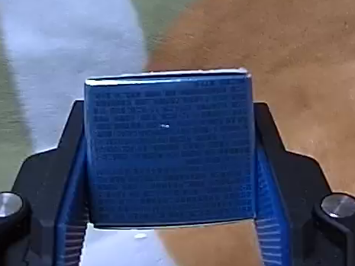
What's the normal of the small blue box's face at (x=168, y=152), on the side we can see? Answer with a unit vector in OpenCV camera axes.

x=0.02, y=0.11, z=-0.99

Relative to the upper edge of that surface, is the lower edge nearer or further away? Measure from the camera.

Further away

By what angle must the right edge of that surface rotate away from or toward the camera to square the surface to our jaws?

0 degrees

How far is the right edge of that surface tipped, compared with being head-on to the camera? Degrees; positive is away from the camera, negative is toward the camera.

0

